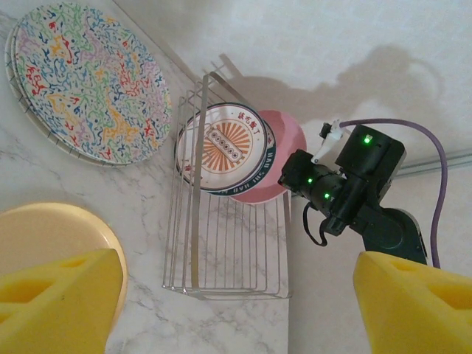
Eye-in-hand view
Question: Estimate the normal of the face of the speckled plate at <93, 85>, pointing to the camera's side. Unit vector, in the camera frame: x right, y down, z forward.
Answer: (0.82, -0.21, -0.54)

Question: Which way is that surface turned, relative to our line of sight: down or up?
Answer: Up

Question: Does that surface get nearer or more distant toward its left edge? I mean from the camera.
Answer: Nearer

